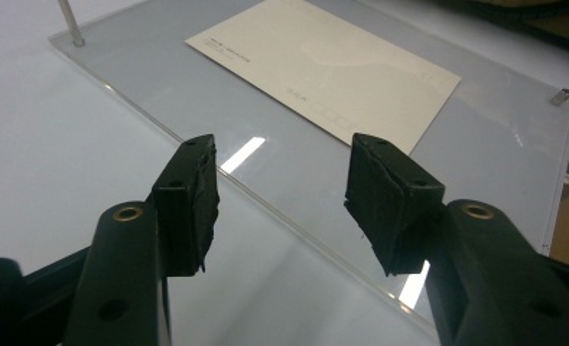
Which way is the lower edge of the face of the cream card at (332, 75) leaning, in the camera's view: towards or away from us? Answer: towards us
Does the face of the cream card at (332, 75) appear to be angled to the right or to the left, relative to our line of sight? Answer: to the right
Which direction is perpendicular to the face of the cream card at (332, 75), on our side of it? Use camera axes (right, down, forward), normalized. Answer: [0.16, -0.59, -0.79]
